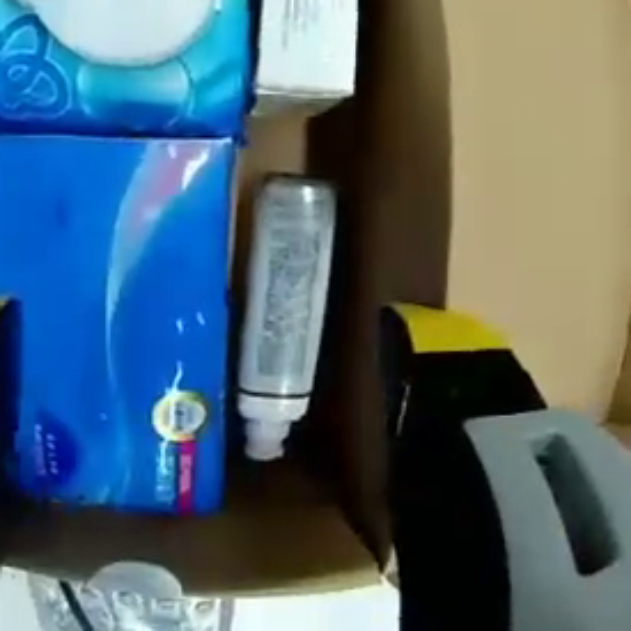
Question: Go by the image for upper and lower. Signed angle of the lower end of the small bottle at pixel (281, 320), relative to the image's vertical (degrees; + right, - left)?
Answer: -7

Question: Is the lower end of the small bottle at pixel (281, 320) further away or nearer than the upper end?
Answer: Further away.

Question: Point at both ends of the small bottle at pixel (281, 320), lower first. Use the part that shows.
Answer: (260, 460) and (294, 176)

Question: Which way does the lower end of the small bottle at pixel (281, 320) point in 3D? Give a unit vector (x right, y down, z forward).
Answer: (-0.09, 0.96, 0.28)

